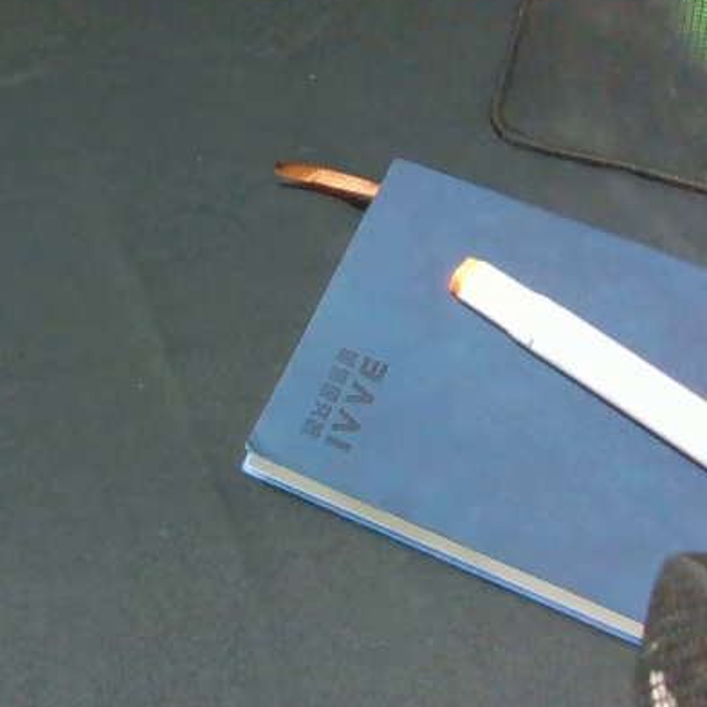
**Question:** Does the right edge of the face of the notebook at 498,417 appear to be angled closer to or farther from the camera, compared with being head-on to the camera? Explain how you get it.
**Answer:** Normal (right, down, forward): (0.17, -0.54, -0.82)
Result: Farther from the camera

